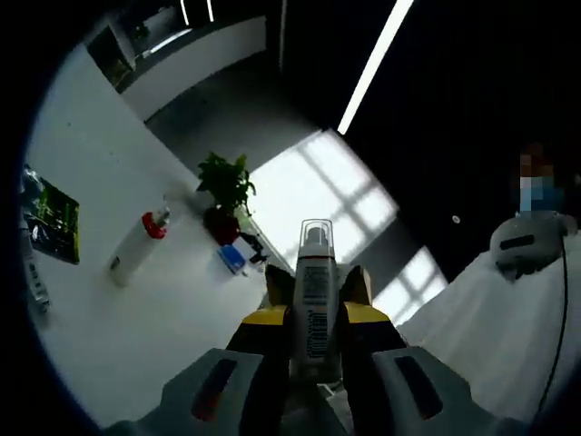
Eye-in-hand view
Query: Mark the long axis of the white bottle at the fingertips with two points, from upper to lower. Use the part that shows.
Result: (317, 220) and (313, 382)
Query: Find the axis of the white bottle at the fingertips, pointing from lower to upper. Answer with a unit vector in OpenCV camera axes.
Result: x=0.10, y=-0.76, z=0.65
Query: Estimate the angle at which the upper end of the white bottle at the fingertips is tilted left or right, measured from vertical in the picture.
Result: Right by 1°.
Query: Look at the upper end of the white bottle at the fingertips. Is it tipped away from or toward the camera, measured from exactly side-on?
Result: Away from the camera.
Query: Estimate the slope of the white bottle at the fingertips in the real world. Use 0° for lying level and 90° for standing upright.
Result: 38°.
